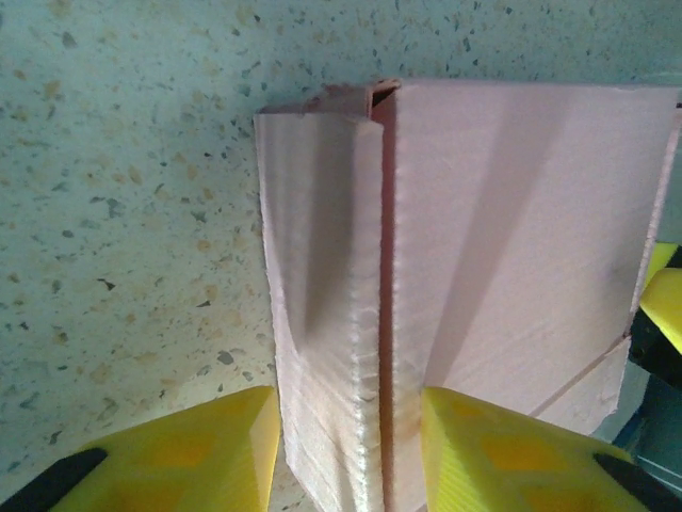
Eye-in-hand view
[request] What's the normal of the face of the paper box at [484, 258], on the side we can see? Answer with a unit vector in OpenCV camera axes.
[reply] [0.60, 0.23, -0.76]
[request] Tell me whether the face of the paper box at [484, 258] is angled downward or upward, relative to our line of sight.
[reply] Down.
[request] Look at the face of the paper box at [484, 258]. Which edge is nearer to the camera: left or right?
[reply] Left.
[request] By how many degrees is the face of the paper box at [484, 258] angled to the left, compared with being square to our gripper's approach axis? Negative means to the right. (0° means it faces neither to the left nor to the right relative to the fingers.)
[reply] -39
